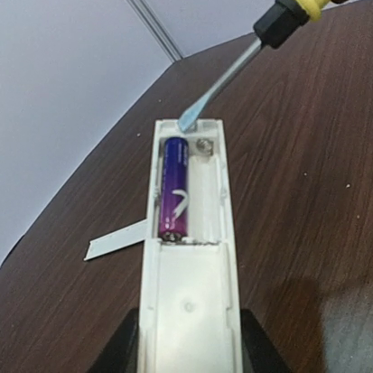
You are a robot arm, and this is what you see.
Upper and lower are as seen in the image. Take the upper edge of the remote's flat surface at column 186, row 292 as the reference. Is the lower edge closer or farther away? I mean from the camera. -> closer
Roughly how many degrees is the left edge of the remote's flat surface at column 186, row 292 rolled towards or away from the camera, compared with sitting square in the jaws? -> 1° away
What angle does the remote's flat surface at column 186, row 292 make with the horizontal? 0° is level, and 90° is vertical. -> 35°
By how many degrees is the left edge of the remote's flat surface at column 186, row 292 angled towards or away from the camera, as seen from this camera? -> 1° away
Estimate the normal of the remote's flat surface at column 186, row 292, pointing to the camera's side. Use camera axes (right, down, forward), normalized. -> (-0.02, -0.59, -0.81)
